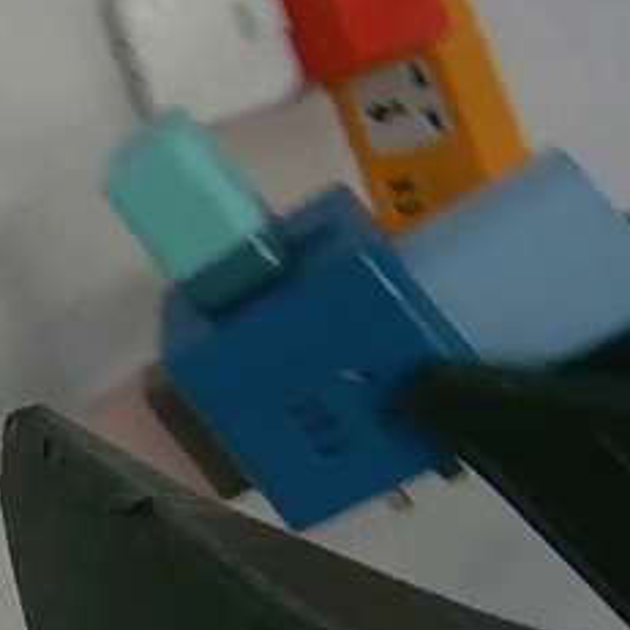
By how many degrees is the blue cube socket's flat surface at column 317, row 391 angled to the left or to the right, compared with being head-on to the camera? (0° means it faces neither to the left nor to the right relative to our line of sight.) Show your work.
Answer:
Normal (right, down, forward): (0.01, 0.33, -0.94)
Result: 0°.
